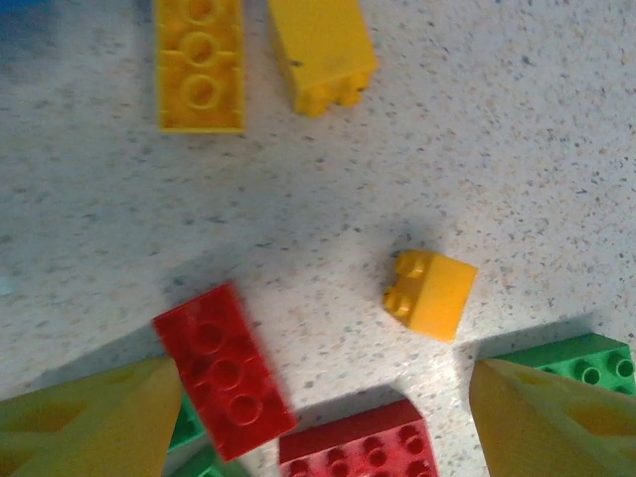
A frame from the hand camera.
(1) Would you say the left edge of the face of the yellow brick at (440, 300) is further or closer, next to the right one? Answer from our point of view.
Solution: Closer
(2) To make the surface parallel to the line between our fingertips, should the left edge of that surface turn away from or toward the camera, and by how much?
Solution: Turn it 8 deg away from the camera
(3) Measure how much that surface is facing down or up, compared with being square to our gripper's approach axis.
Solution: 26 deg up
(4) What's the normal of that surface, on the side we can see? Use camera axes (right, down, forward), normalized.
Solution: (0.11, 0.03, -0.99)
